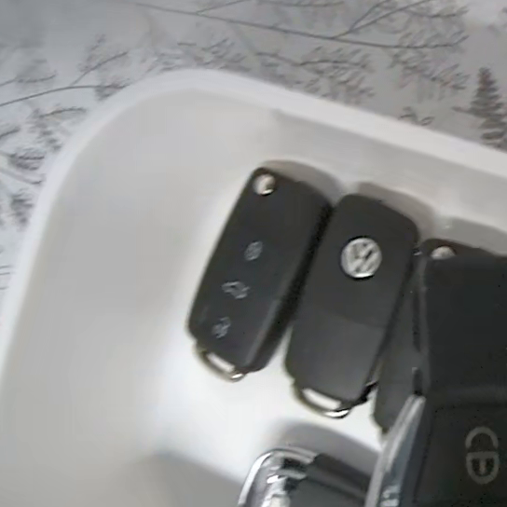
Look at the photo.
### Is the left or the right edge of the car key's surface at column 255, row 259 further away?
Left.

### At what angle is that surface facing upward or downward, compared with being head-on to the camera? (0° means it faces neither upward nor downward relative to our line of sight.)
Up by 6 degrees.

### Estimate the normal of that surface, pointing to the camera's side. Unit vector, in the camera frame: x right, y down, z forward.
[-0.52, -0.09, -0.85]

